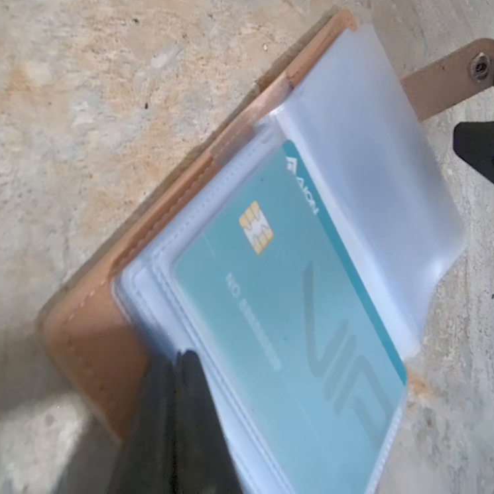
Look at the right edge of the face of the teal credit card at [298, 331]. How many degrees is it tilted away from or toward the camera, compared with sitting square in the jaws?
away from the camera by 35 degrees
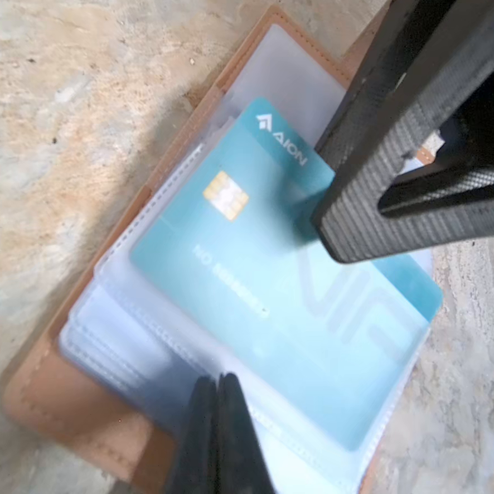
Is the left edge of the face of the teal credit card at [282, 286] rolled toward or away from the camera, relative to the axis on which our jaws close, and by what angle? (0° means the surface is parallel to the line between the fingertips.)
toward the camera by 18 degrees
